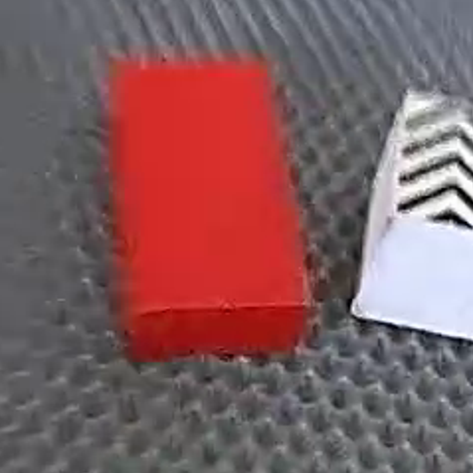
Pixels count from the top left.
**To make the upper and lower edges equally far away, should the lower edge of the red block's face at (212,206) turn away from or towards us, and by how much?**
turn it 37 degrees away from us

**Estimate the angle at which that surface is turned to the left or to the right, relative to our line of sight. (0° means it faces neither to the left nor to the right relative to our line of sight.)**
6 degrees to the right

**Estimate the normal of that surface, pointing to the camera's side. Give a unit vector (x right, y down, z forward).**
x=0.10, y=-0.58, z=-0.81

